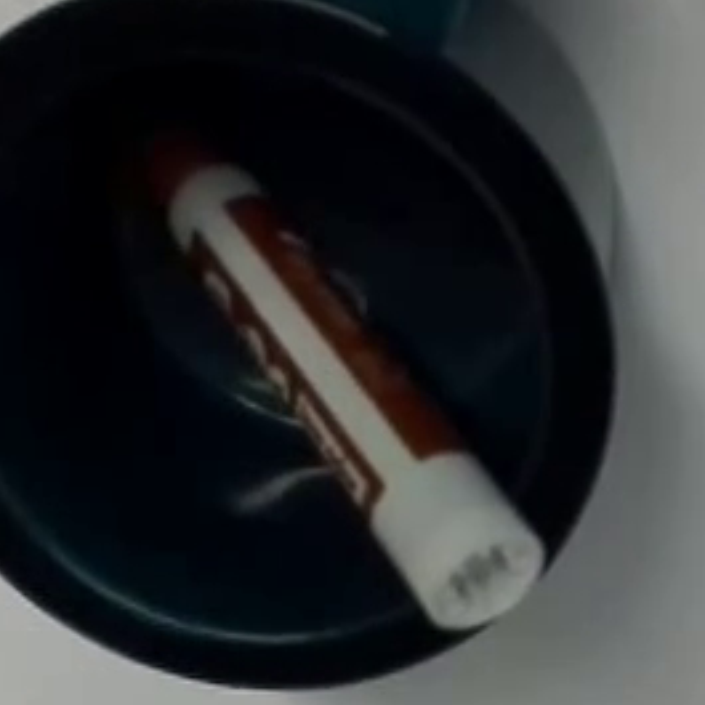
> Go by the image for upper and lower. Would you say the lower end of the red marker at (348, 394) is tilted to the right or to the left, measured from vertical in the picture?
To the right
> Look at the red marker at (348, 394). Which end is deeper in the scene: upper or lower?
The upper end
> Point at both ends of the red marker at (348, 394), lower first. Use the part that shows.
(503, 614) and (185, 164)
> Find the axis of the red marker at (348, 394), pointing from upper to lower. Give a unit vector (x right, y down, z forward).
[0.44, 0.61, -0.65]
